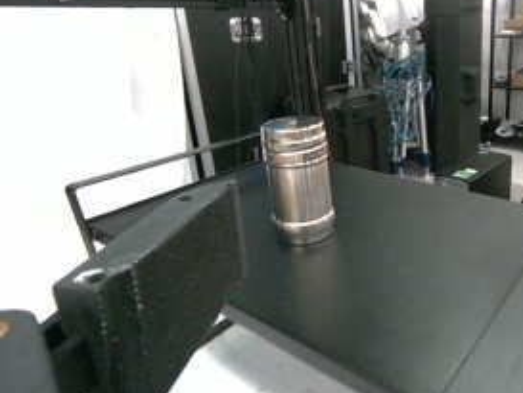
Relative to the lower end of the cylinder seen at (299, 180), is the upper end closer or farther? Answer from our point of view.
Closer.
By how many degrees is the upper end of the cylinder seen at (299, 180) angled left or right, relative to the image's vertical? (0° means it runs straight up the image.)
6 deg left.
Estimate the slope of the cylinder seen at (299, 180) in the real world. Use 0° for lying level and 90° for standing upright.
88 deg.
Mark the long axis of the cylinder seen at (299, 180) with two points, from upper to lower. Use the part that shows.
(292, 117) and (305, 244)
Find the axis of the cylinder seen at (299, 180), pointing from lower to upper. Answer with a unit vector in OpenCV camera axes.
(-0.13, -0.92, -0.36)
